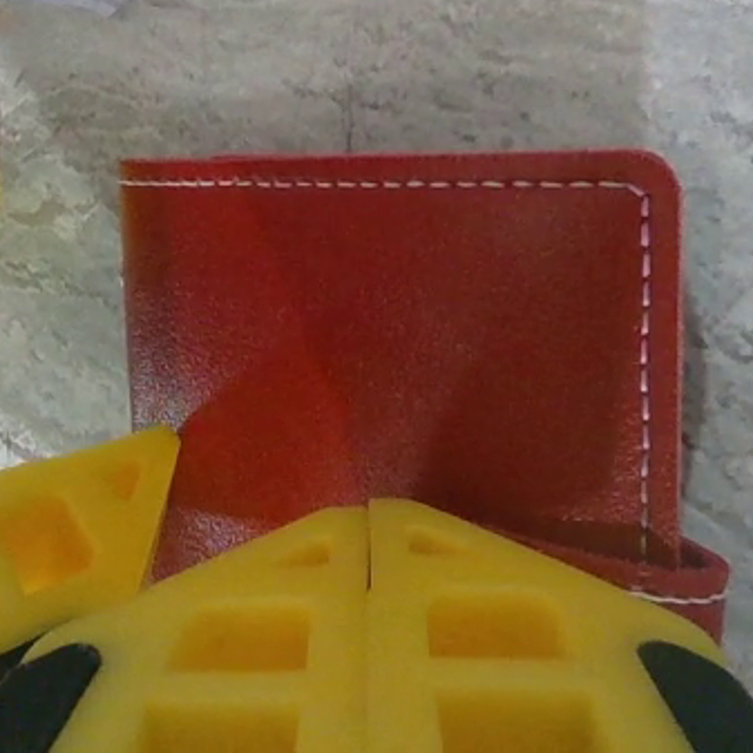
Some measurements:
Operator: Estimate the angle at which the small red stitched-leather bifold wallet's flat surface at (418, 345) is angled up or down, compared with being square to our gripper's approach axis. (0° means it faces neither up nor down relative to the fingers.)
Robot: up by 19 deg
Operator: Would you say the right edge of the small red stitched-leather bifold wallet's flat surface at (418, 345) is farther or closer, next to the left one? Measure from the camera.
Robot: closer
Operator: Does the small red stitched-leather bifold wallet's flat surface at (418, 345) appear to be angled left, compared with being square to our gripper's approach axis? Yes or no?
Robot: yes
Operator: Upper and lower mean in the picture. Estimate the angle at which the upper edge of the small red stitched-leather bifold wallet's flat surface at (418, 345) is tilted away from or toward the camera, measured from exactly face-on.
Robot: toward the camera by 15 deg
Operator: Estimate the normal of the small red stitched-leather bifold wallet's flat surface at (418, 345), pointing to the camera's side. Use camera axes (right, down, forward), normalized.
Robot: [-0.48, 0.25, -0.84]
